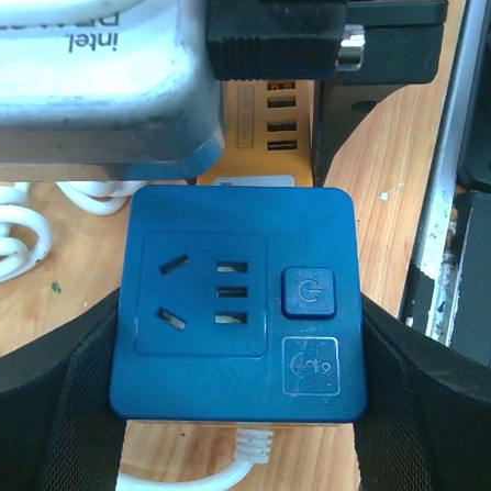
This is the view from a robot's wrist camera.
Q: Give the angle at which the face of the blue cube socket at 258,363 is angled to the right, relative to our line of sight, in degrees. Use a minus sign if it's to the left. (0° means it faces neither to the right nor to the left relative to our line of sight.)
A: 1
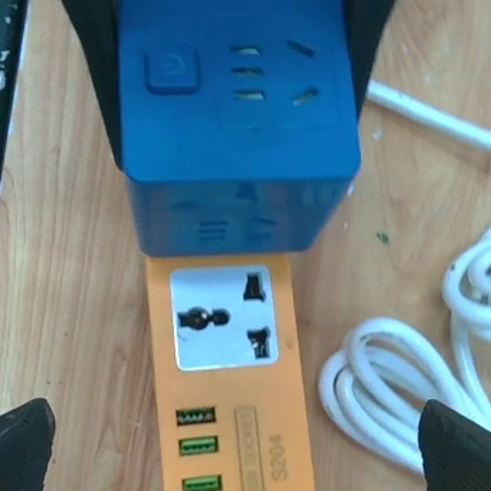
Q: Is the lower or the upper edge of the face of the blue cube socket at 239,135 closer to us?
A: The lower edge
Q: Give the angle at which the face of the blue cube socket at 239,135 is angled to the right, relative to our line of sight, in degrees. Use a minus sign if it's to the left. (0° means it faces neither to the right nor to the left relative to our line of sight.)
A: 8
